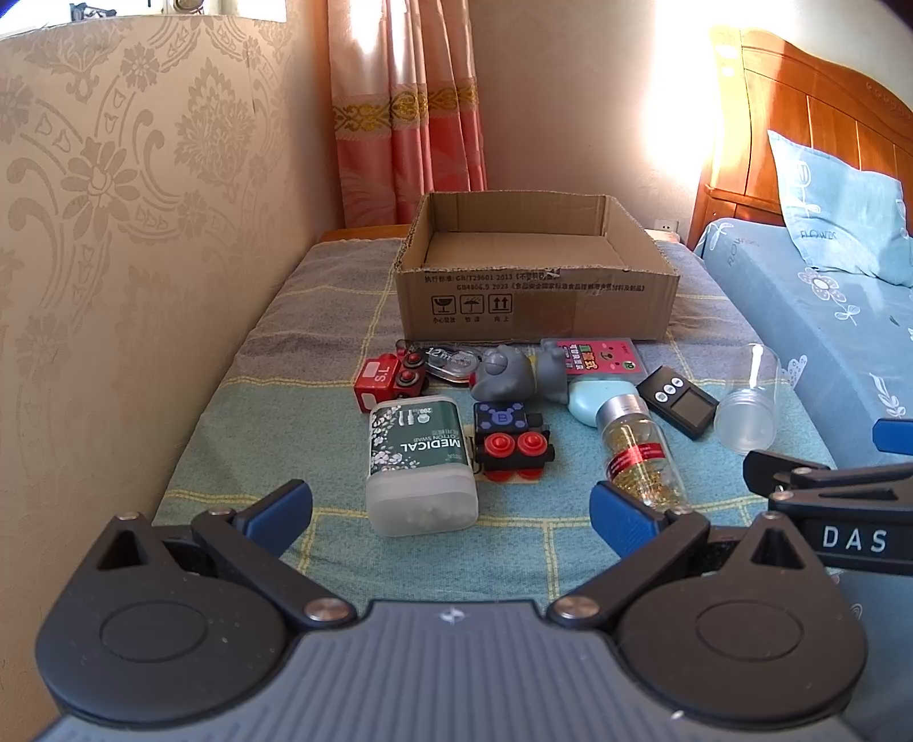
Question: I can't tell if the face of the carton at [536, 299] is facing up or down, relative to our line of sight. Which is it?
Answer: down

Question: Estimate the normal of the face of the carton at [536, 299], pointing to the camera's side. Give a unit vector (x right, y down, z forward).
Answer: (-0.02, 0.65, -0.76)

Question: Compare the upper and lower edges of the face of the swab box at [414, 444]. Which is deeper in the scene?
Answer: upper

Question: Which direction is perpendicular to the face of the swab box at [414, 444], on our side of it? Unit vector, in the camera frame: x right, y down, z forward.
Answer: (-0.06, -0.78, -0.63)

